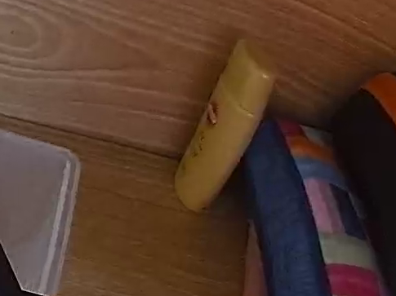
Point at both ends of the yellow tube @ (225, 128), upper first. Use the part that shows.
(259, 47) and (185, 207)
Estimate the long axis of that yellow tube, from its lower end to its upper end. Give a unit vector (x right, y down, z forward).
(0.39, -0.78, -0.50)
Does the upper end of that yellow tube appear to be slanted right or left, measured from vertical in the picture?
Right.
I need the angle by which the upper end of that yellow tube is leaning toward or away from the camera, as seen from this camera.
27 degrees toward.
